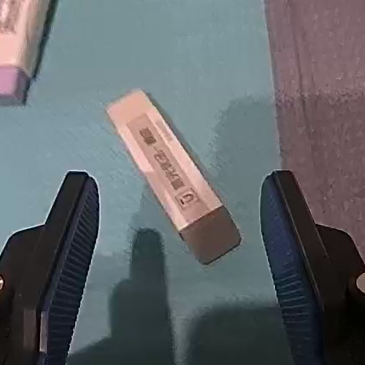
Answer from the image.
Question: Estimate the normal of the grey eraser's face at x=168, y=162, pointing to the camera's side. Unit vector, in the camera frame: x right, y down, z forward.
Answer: x=-0.20, y=-0.41, z=-0.89

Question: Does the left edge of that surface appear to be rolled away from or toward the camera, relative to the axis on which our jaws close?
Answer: away from the camera

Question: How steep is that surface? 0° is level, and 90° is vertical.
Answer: 2 degrees

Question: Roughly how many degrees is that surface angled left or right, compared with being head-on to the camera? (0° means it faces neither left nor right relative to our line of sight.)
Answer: 14 degrees left

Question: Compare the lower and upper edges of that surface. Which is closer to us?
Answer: the lower edge

